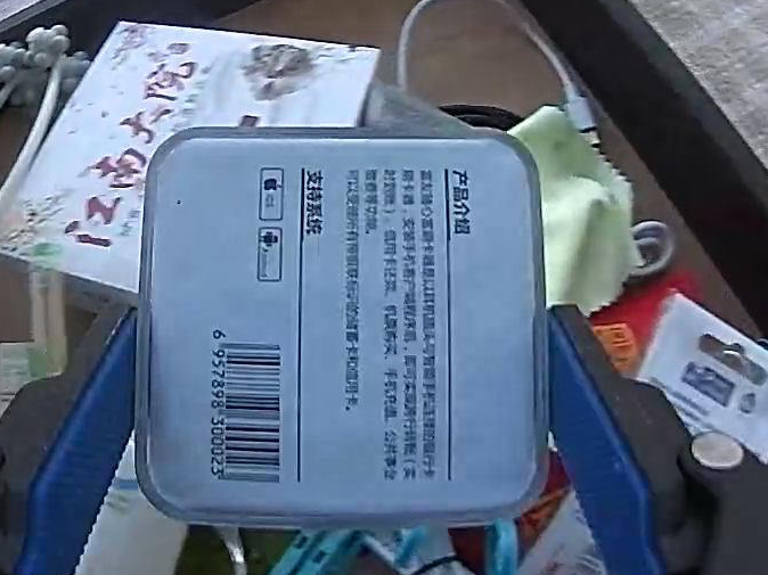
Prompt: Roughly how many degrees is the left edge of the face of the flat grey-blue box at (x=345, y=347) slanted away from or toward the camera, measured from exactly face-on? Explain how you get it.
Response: Normal (right, down, forward): x=0.05, y=-0.09, z=-0.99
Result: 0 deg

